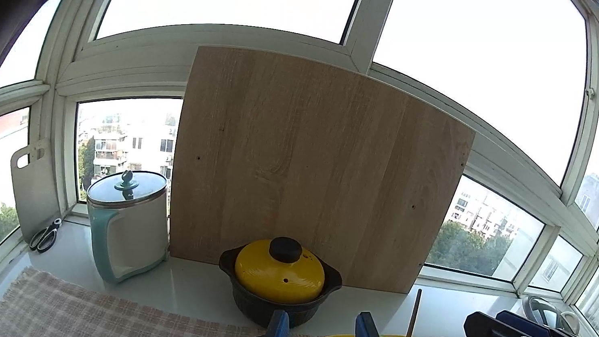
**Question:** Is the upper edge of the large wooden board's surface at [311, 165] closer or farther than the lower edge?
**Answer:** closer

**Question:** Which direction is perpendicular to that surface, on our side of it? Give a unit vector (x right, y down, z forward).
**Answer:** [0.05, 0.17, -0.98]

